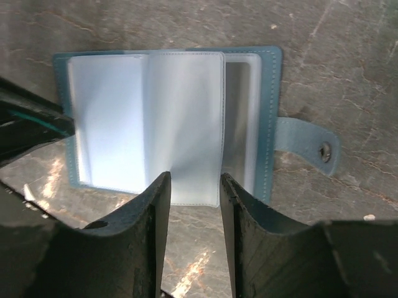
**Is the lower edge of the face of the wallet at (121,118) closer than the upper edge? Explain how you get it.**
Normal (right, down, forward): x=-0.24, y=0.26, z=-0.93
Result: nope

